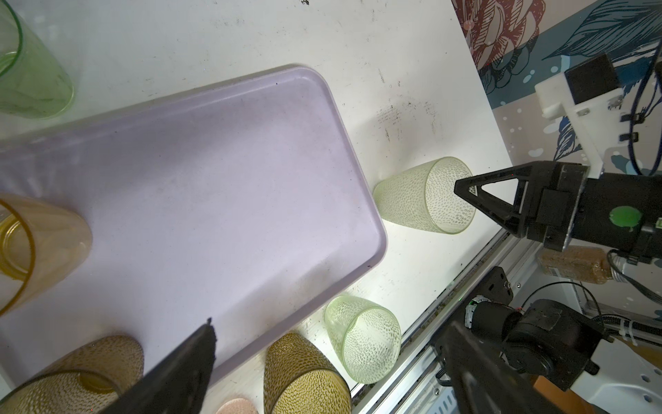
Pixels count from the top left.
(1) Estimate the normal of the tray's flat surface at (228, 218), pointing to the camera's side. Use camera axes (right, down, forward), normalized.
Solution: [0.39, -0.02, -0.92]
